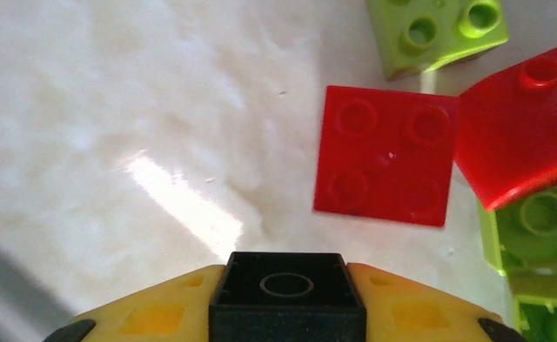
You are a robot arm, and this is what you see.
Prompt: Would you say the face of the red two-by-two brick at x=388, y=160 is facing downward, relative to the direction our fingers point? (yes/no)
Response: No

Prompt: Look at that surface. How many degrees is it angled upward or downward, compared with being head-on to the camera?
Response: 2° down

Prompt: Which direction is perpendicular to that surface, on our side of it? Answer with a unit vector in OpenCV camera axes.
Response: (-0.18, 0.07, -0.98)

